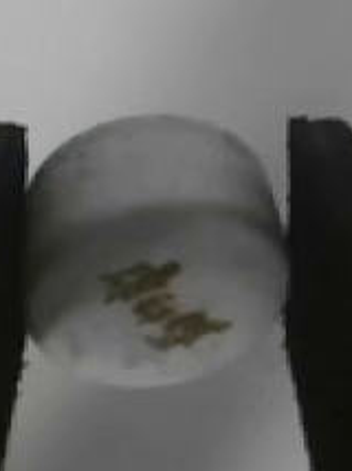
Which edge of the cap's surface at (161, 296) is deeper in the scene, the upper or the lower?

the lower edge

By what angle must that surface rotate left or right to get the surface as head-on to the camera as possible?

turn it 4° left

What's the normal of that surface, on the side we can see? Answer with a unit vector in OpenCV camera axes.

[0.07, 0.55, -0.83]

